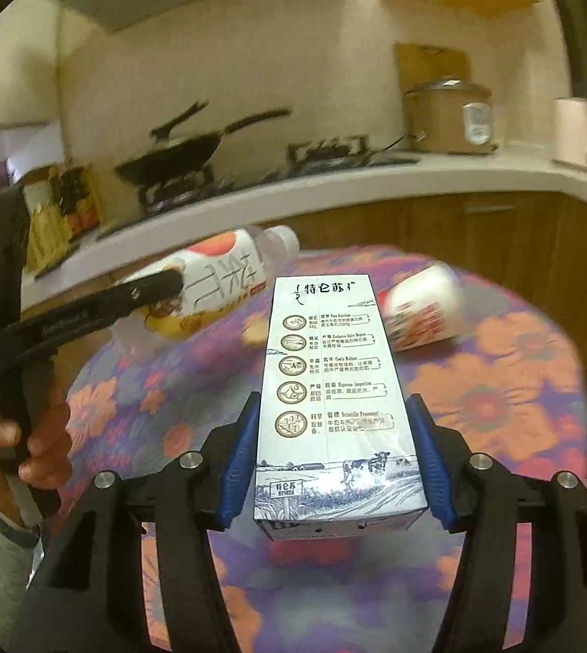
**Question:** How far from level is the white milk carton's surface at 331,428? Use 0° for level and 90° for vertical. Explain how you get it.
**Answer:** Normal (right, down, forward): [-0.09, -0.76, -0.65]
Up: [-0.24, -0.80, -0.56]
Result: 10 deg

